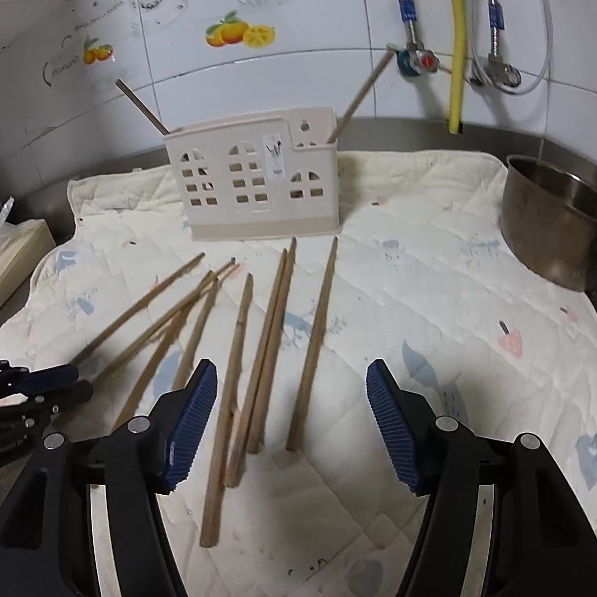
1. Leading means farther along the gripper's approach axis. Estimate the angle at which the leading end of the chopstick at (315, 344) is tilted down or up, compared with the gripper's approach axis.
up by 26°
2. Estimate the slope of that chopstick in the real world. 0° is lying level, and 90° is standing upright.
0°
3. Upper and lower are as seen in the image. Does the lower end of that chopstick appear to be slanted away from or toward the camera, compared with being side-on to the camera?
toward the camera
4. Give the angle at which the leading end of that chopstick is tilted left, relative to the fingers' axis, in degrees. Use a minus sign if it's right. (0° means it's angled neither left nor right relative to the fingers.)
-14
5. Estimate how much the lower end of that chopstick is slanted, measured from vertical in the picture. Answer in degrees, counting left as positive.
12
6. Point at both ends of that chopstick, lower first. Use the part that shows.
(290, 450) and (336, 237)
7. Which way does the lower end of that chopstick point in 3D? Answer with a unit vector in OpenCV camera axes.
x=-0.19, y=0.67, z=-0.72
